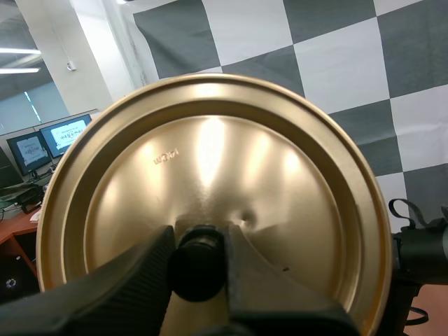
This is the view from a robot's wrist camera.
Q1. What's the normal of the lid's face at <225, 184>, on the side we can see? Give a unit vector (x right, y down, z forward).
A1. (-0.04, -0.05, -1.00)

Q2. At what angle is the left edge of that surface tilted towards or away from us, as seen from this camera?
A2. Away from us by 2 deg.

